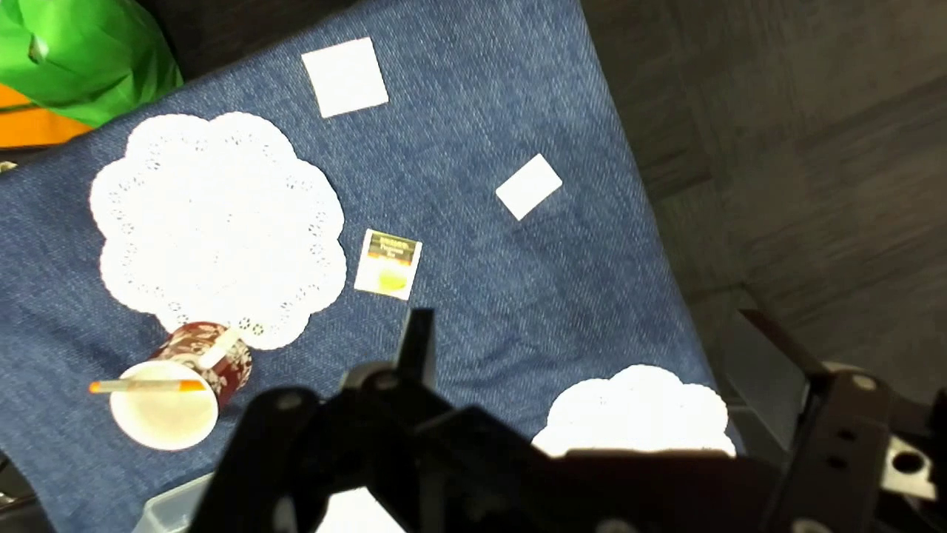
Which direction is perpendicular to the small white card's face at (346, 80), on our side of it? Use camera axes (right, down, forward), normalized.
(0.03, 0.31, -0.95)
